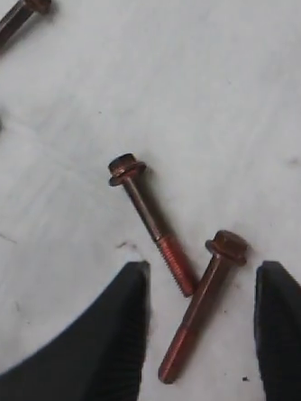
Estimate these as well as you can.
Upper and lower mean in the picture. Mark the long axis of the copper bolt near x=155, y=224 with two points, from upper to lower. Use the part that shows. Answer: x=117, y=158 and x=194, y=292
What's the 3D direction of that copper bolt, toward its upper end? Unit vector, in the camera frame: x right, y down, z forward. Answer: x=-0.50, y=-0.85, z=0.16
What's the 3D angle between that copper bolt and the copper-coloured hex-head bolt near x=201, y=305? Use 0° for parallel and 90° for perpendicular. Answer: 58°
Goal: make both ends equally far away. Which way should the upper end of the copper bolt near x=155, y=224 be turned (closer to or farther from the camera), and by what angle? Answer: turn it 6° closer to the camera
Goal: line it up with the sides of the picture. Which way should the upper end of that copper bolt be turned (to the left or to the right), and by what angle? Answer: turn it 30° to the right
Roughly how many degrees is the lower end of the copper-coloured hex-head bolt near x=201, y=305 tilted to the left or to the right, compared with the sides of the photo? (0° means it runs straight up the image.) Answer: 26° to the left
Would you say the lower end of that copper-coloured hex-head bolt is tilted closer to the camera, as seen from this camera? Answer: nope
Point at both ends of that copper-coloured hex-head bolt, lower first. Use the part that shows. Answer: x=164, y=383 and x=235, y=234
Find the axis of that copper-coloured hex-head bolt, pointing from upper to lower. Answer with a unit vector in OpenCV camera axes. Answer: x=-0.39, y=0.89, z=0.23
